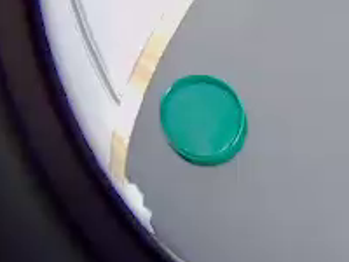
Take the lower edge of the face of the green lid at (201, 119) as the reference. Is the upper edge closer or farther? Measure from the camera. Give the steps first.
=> Normal (right, down, forward): (-0.43, -0.62, -0.66)
Result: Farther.
